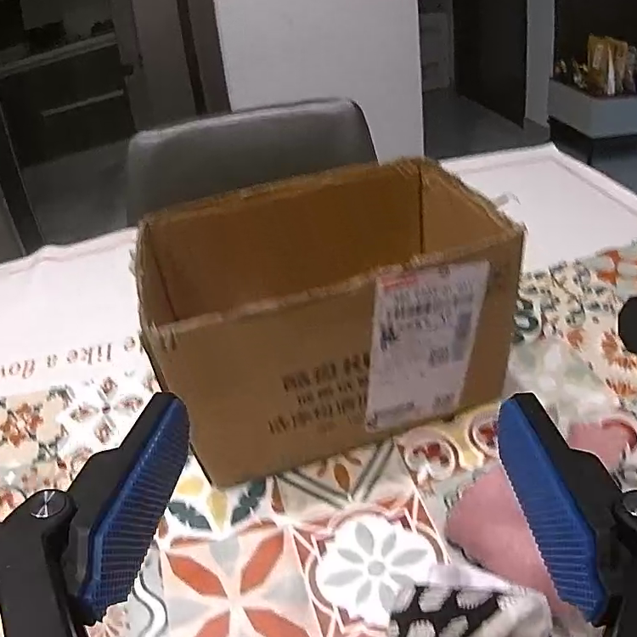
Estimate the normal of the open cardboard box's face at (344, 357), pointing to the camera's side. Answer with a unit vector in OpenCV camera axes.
[0.29, 0.59, -0.76]
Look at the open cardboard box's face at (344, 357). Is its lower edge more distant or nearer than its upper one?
more distant
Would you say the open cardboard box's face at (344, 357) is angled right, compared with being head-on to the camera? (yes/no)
yes
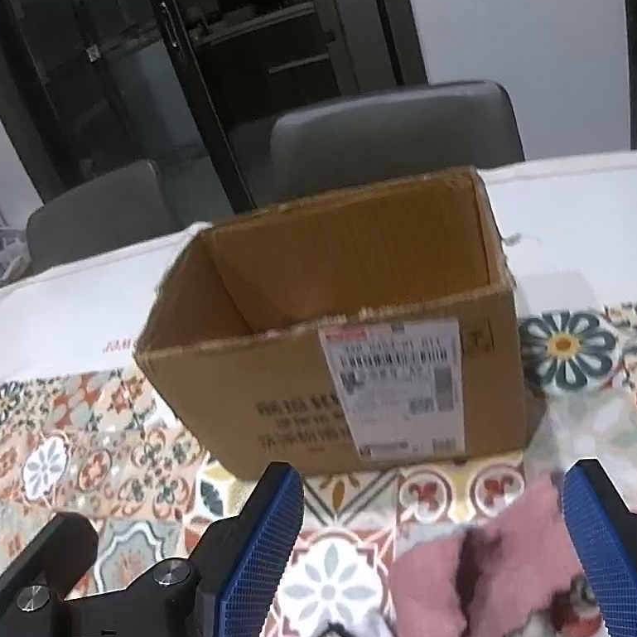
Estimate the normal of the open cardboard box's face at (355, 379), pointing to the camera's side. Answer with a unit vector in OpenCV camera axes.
[-0.12, 0.68, -0.72]
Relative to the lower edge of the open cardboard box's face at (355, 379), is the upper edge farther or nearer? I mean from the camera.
nearer
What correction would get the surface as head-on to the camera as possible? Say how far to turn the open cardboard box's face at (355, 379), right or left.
turn it right by 5 deg
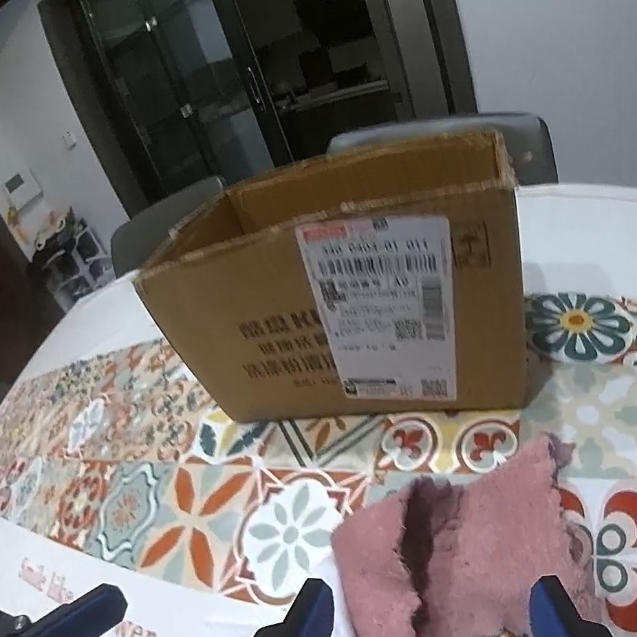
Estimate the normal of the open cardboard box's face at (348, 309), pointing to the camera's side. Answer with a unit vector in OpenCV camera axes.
[-0.27, 0.62, -0.74]
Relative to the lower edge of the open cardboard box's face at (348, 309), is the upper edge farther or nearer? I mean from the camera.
nearer
